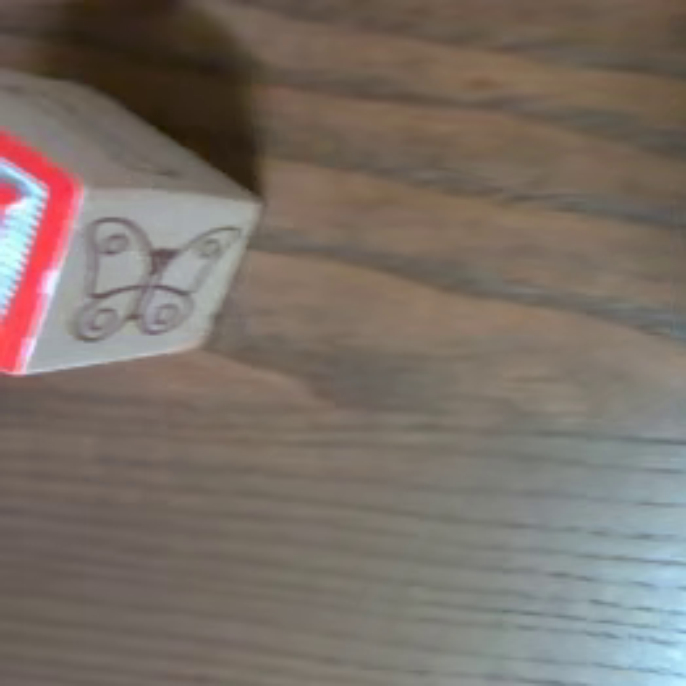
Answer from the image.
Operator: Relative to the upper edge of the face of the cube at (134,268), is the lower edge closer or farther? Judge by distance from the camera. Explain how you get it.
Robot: Normal (right, down, forward): x=0.75, y=0.51, z=-0.42
Result: farther
